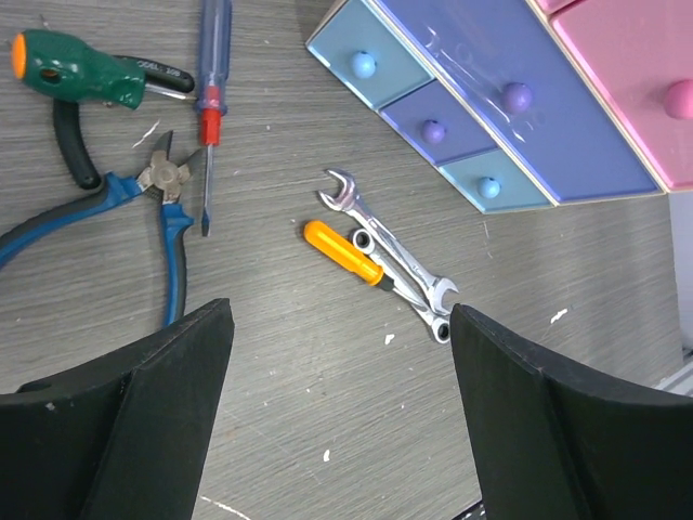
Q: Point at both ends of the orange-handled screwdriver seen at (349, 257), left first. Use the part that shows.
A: (306, 225) and (392, 289)
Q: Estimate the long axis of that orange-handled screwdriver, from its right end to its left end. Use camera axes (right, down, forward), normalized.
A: x=-0.74, y=-0.54, z=-0.39
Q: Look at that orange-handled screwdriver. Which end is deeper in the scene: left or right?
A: Right.
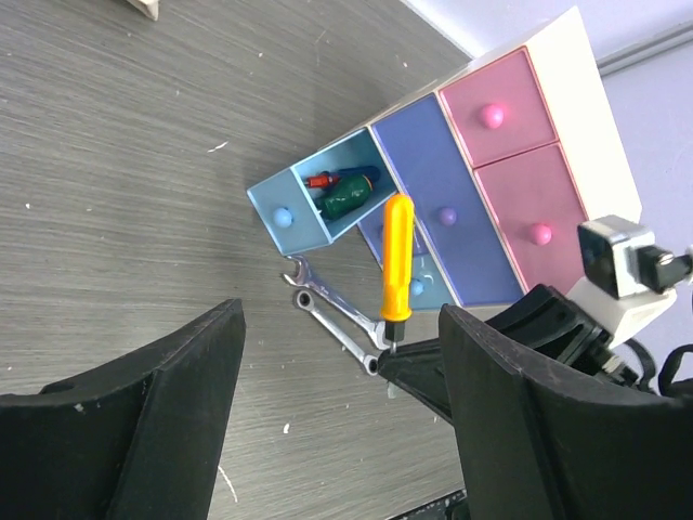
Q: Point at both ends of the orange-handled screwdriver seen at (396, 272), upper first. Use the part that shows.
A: (399, 194) and (394, 350)
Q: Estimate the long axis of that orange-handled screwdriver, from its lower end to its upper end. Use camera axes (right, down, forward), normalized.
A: x=-0.01, y=-0.96, z=-0.29
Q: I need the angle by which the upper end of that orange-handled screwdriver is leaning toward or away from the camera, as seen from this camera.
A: Toward by 19 degrees.
